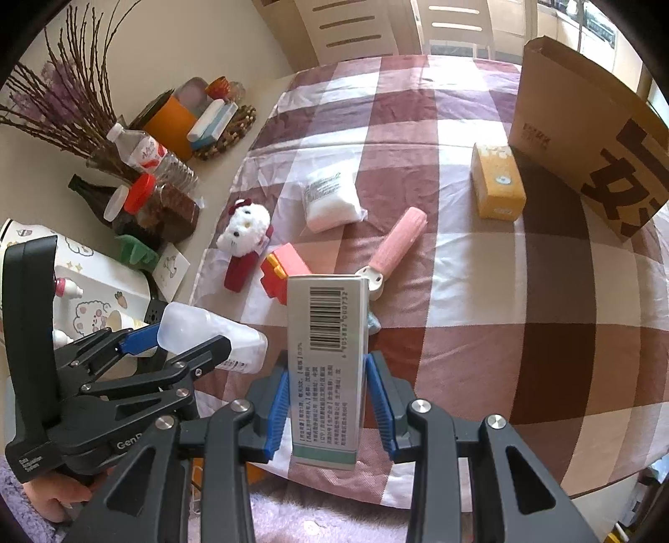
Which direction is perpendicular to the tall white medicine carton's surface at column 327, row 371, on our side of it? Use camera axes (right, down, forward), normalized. [-0.20, -0.05, -0.98]
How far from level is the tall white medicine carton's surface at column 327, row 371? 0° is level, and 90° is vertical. 18°
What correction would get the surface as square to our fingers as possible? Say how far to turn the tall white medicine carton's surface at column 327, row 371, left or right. turn it 13° right
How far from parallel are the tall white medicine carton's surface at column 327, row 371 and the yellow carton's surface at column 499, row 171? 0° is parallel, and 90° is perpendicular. 18°
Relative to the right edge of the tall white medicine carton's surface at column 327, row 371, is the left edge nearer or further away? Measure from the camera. further away
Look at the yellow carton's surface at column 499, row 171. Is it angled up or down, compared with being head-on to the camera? up
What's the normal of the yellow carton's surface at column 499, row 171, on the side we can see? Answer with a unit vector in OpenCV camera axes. [-0.30, -0.33, -0.90]
